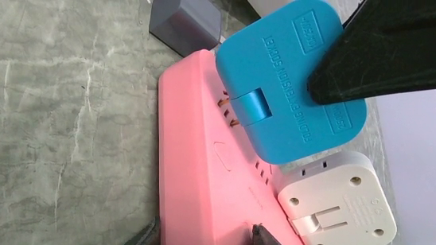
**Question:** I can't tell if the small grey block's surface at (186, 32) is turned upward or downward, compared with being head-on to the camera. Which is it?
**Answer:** downward

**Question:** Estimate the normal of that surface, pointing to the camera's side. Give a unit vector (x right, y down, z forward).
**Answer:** (-0.02, 0.85, -0.53)

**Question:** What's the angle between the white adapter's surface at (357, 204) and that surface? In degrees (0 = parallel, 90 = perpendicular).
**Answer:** 37°

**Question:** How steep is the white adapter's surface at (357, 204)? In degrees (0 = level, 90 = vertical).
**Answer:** 80°

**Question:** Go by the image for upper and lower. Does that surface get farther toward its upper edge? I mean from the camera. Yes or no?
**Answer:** no

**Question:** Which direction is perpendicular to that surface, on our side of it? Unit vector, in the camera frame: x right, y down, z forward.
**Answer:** (-0.30, 0.40, -0.87)

